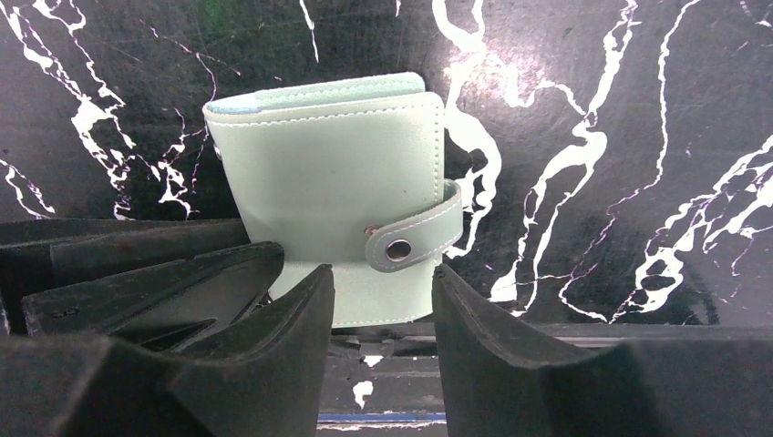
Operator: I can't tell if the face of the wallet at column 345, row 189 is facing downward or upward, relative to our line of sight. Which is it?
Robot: down
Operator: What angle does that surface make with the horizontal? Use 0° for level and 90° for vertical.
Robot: 1°
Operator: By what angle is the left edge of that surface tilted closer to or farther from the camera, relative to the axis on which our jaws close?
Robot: 0°
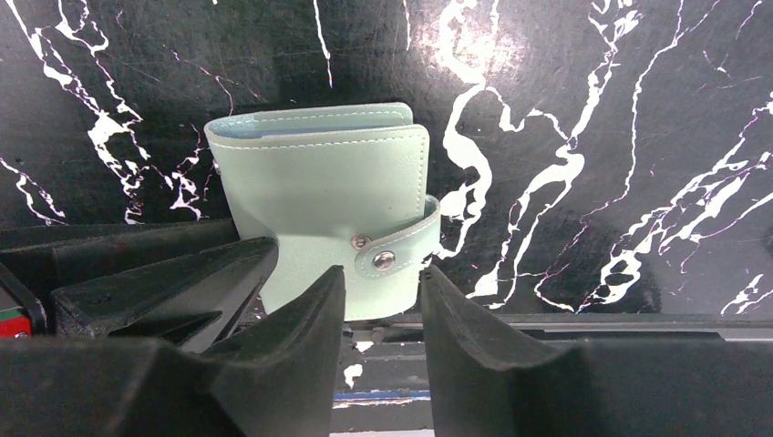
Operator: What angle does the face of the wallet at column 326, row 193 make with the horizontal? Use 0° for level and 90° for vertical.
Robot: 1°
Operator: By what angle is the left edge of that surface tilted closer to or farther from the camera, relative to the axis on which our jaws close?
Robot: 4° closer
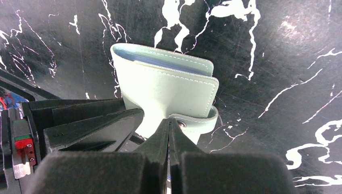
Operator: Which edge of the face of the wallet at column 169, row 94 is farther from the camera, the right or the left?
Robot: left
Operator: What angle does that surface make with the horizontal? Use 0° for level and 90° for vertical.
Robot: 1°
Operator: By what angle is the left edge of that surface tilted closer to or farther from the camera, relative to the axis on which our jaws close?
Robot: 19° farther
